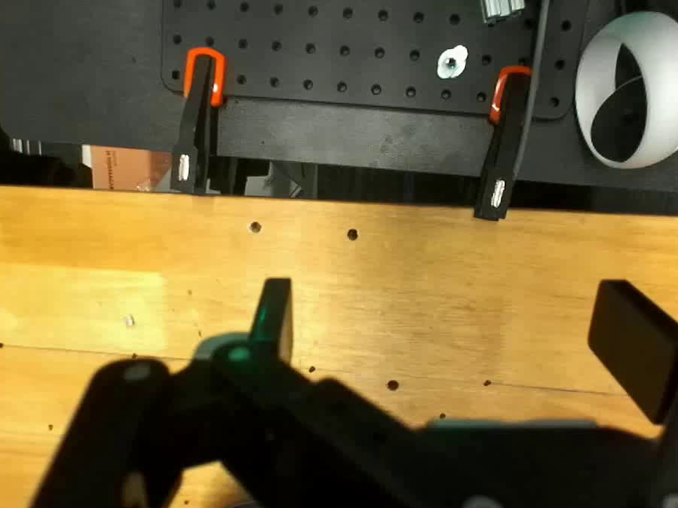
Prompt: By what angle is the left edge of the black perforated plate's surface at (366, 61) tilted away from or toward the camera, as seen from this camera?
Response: Away by 5°.

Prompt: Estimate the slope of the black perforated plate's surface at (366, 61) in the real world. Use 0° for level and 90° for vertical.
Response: 2°.

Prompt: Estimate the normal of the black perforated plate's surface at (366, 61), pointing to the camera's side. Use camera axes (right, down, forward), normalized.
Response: [-0.13, 0.11, -0.98]

